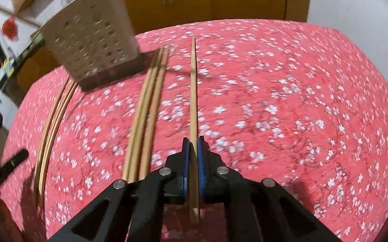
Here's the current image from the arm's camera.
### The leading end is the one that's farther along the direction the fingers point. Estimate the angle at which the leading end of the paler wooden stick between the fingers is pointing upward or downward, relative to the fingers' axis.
upward by 34°

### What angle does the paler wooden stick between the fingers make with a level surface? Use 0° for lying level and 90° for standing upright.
2°

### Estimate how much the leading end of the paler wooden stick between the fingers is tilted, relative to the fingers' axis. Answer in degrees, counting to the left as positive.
0

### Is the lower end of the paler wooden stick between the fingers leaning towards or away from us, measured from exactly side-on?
towards us

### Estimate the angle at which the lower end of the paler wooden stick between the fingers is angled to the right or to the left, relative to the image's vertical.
0°

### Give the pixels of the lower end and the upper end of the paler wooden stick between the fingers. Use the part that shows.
194,223 and 193,36

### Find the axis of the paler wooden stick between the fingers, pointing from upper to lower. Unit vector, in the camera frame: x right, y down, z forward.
(0.00, 0.82, -0.57)

